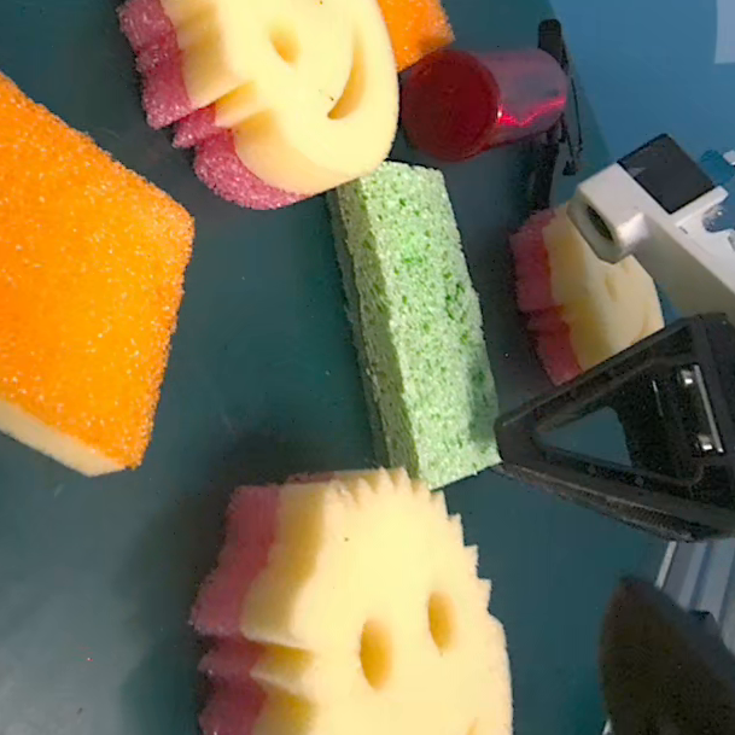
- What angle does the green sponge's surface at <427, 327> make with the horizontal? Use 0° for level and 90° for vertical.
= 4°.
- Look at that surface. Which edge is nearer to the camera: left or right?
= The left edge.
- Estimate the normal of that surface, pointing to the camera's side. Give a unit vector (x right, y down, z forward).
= x=0.79, y=-0.12, z=-0.60
